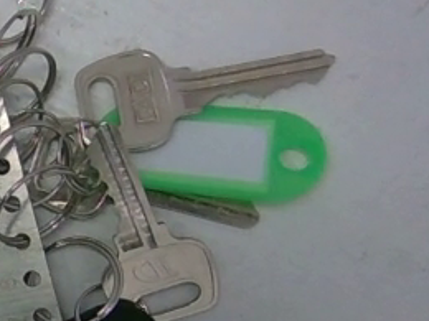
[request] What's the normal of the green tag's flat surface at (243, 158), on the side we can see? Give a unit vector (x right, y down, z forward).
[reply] [0.20, -0.06, -0.98]
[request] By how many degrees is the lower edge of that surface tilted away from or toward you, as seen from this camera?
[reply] 4 degrees toward
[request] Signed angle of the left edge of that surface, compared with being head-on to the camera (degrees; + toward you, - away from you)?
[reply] 13
